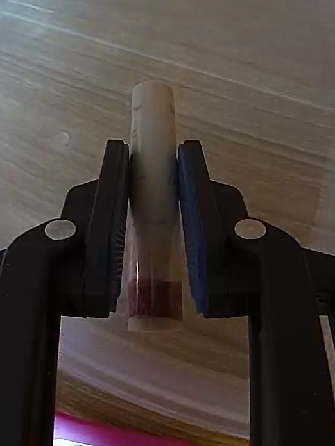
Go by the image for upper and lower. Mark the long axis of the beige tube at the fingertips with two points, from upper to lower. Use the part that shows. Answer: (150, 80) and (156, 331)
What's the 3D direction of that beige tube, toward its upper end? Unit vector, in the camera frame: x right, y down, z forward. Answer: x=-0.04, y=-0.95, z=0.31
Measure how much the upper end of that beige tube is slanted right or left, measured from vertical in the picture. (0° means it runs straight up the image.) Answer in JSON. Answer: {"direction": "left", "degrees": 1}
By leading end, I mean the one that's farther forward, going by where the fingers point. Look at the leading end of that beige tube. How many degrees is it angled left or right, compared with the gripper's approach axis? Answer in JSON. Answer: {"direction": "left", "degrees": 1}
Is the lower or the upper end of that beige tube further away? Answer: Upper
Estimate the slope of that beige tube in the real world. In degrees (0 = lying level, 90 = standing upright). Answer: 4°
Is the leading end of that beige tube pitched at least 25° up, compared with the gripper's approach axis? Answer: Yes
